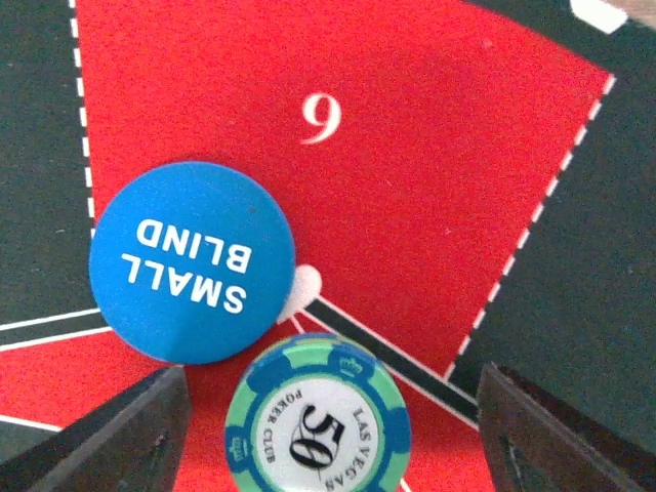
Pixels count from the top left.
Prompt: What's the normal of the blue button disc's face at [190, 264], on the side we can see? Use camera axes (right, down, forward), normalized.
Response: (0.01, -0.03, -1.00)

